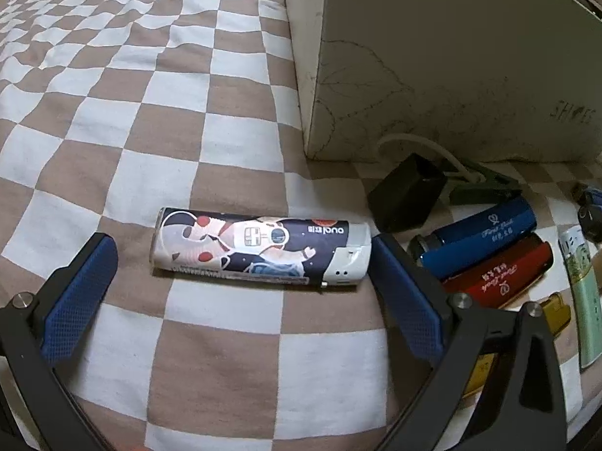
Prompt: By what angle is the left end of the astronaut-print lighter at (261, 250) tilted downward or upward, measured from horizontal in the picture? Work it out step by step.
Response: Ends: left (152, 235); right (370, 255)
Result: Upward by 5 degrees

